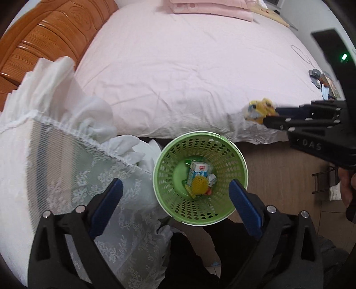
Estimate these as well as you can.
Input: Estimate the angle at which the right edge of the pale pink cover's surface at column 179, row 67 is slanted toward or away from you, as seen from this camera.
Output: 2 degrees toward.
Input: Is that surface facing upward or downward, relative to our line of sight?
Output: Up.
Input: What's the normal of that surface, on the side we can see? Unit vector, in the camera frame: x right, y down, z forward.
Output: x=-0.04, y=-0.24, z=-0.97
